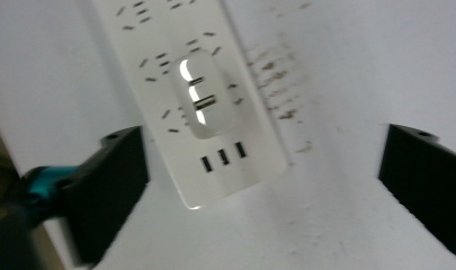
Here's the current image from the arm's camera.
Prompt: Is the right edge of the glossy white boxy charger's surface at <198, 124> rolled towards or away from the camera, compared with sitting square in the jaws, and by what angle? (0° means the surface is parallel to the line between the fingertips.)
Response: 0°

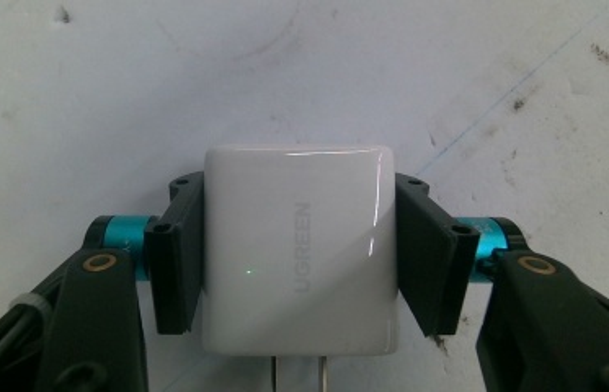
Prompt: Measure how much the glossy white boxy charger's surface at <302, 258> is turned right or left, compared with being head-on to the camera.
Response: Right by 4°

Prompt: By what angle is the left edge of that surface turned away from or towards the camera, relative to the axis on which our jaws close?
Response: Away by 2°

